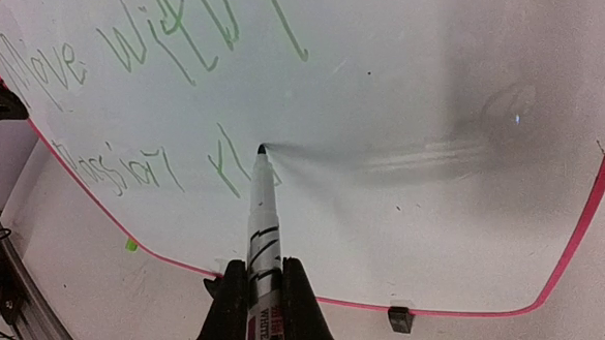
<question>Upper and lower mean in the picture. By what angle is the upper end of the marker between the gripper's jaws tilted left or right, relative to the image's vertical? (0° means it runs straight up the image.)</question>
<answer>Left by 1°.</answer>
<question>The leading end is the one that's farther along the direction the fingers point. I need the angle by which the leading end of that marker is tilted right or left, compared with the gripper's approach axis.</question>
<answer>Left by 1°.</answer>
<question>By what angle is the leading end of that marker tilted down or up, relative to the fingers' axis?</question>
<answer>Down by 4°.</answer>
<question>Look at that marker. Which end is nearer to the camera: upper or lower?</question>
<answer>The lower end.</answer>
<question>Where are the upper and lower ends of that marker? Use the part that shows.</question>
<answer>column 262, row 145 and column 266, row 339</answer>
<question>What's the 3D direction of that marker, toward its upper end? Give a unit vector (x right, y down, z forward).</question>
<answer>x=-0.11, y=-0.57, z=0.81</answer>
